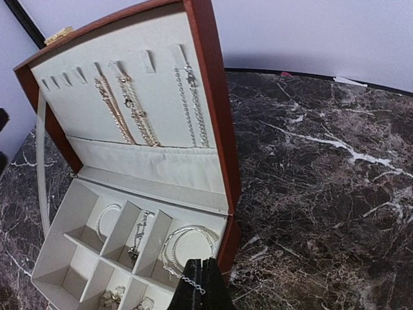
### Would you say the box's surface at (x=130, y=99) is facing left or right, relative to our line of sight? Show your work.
Normal (right, down, forward): [-0.35, 0.65, -0.67]
Result: Left.

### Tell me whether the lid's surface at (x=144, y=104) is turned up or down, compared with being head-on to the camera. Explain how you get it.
Normal (right, down, forward): [-0.35, 0.65, -0.67]
Result: Down.

